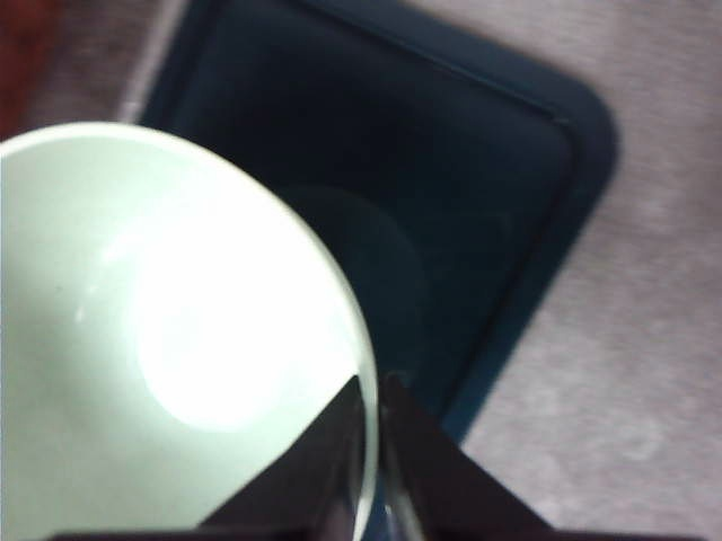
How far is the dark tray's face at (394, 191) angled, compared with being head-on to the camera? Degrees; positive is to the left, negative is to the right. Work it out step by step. Normal (right, down, forward): [-0.20, 0.07, -0.98]
Result: 8
